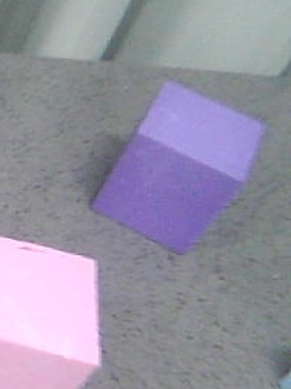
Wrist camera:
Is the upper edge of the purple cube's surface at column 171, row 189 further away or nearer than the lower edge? Nearer
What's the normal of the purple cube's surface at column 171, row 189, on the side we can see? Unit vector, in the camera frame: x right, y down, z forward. x=-0.24, y=0.54, z=-0.81
